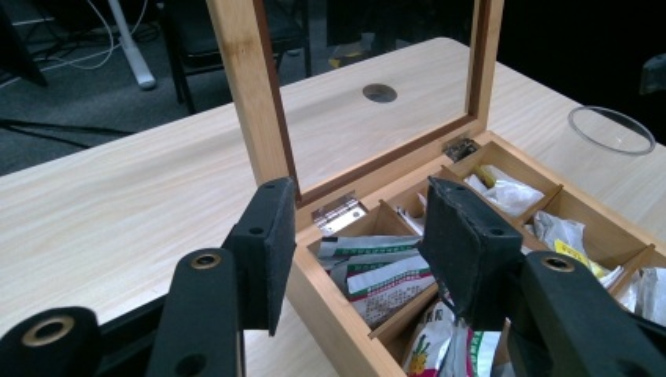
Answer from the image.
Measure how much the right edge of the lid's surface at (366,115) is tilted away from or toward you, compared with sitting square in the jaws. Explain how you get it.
Normal (right, down, forward): (0.58, 0.34, -0.74)
Line between the fingertips: (1.00, 0.00, 0.00)
Result: away from me by 36 degrees
